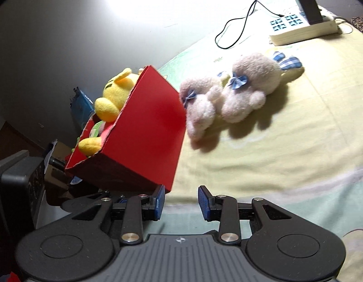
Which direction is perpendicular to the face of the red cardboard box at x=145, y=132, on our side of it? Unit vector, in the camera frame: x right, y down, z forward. (0.75, -0.21, -0.62)
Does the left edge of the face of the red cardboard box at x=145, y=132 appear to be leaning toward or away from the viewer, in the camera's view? toward
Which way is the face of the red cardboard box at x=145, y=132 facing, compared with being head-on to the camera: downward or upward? up
